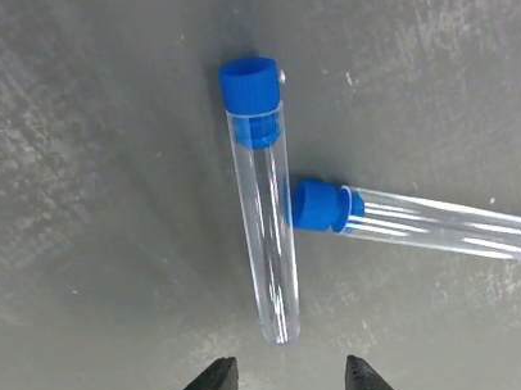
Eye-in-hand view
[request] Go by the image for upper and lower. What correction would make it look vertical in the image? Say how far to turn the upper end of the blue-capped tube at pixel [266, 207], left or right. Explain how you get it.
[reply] Ends: upper [247, 58]; lower [284, 343]
Result: turn it 7° right
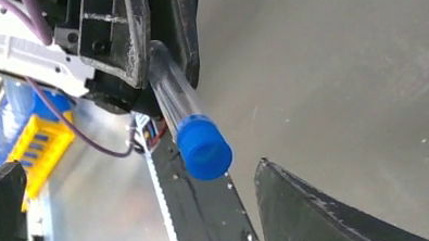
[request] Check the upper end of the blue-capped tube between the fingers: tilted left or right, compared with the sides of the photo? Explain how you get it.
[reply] Ends: upper [149, 43]; lower [217, 177]
Result: left
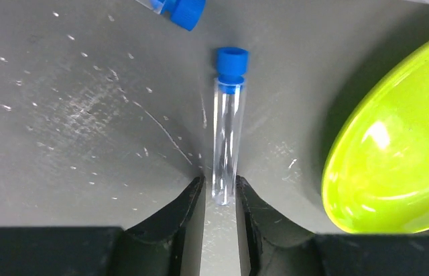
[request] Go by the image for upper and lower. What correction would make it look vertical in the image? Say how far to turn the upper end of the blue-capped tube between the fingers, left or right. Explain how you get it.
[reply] Ends: upper [233, 47]; lower [221, 205]
Result: turn it 4° left
